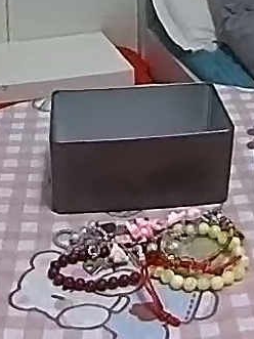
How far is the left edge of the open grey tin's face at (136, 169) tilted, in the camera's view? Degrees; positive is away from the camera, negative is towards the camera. -8
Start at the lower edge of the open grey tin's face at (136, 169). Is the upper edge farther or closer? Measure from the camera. Closer.
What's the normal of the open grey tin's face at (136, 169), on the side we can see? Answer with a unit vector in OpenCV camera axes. x=0.10, y=0.52, z=-0.85
